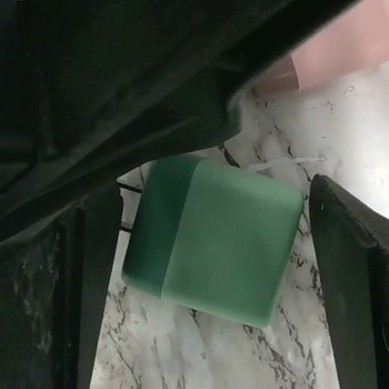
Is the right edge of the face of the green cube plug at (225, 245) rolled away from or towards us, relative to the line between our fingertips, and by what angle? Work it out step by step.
Normal (right, down, forward): (0.00, 0.12, -0.99)
Line between the fingertips: (1.00, 0.00, -0.08)
Result: Away from us by 5 degrees.
